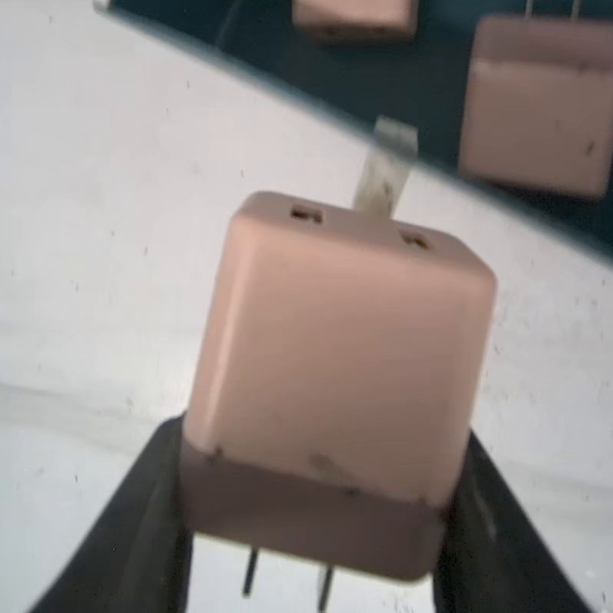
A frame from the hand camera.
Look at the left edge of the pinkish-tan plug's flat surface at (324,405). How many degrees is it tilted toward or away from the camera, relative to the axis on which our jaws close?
2° away from the camera

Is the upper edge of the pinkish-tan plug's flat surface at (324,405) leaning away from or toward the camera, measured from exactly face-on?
toward the camera

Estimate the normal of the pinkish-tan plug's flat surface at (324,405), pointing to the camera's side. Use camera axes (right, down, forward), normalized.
[-0.05, 0.17, -0.98]

